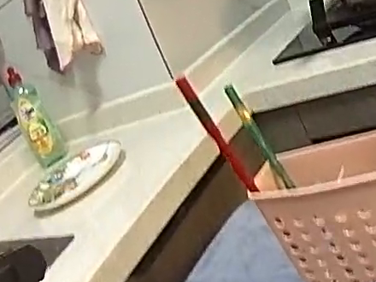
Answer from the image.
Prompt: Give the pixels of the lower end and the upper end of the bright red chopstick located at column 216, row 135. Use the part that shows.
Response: column 256, row 192 and column 178, row 77

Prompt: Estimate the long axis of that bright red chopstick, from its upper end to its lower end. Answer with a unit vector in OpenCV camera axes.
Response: x=0.56, y=0.78, z=0.29

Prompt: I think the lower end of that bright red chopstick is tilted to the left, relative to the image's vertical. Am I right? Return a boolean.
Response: false

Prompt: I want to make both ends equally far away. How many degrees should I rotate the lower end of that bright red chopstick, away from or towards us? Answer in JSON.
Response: {"turn": "towards", "degrees": 18}

